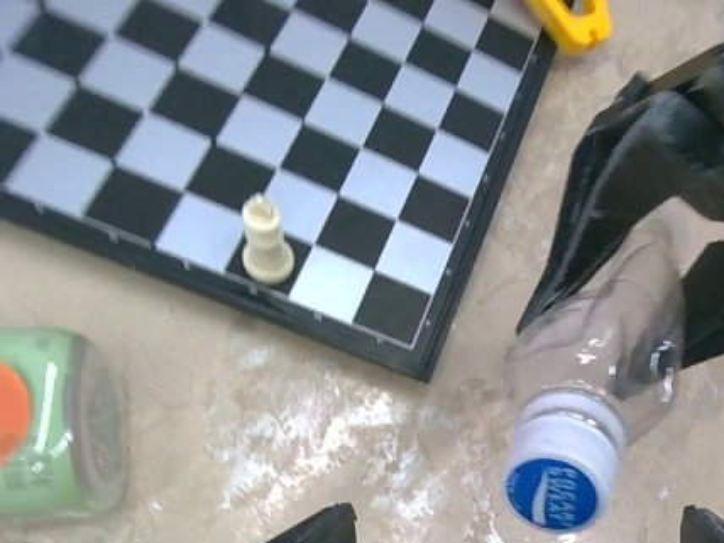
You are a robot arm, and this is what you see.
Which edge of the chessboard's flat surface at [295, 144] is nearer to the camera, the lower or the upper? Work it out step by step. Normal (right, down, forward): x=0.06, y=-0.44, z=-0.90
Result: lower
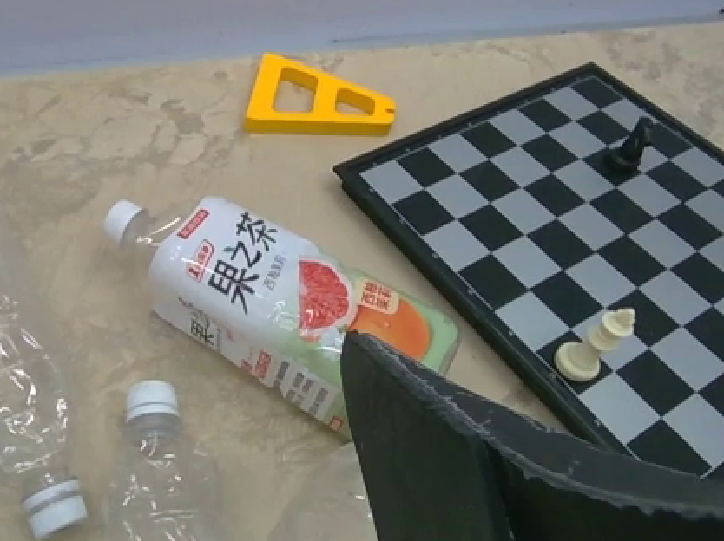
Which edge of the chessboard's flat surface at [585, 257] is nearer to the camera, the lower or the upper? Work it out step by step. Normal (right, down, forward): x=0.26, y=-0.59, z=-0.77
Result: lower
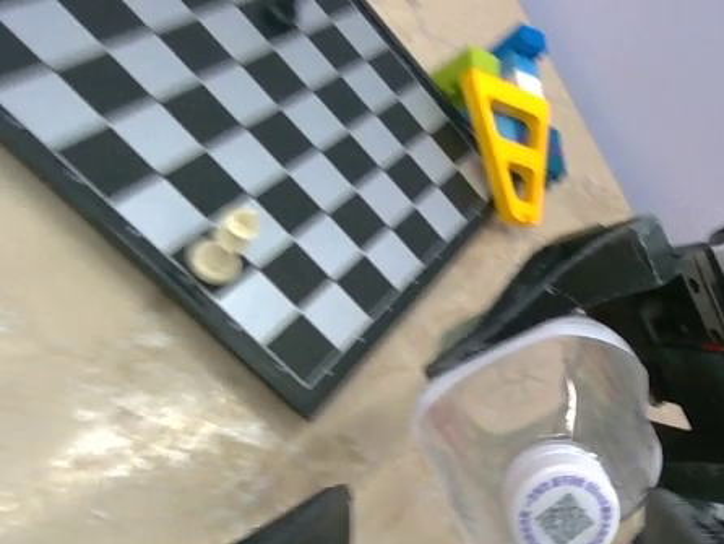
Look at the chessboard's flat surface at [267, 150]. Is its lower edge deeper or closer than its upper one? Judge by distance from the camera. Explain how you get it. Normal (right, down, forward): x=0.47, y=-0.44, z=-0.77
Result: closer
